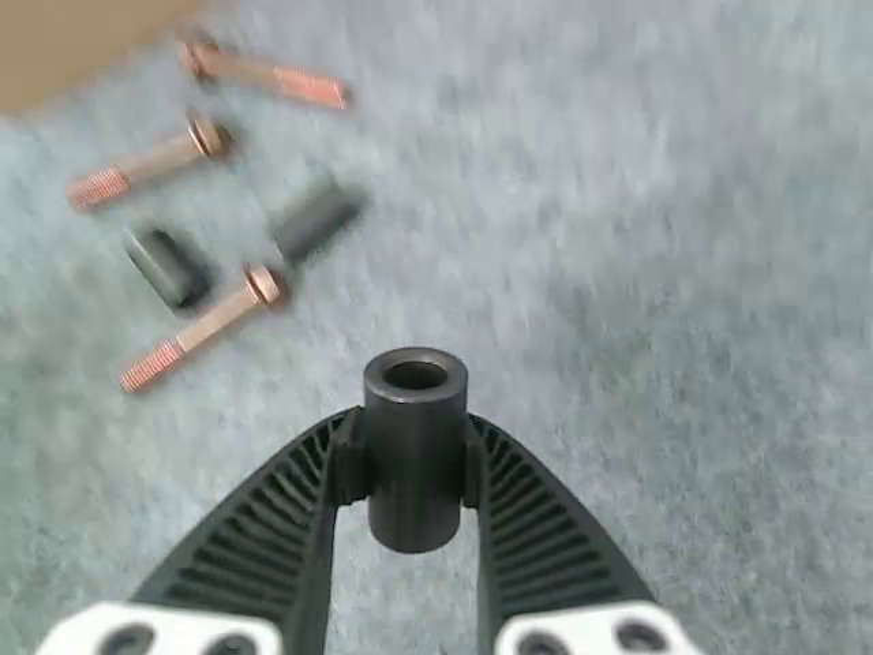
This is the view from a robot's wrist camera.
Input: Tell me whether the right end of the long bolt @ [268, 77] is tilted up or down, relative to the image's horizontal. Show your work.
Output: Ends: right [349, 98]; left [180, 53]
Result: Down
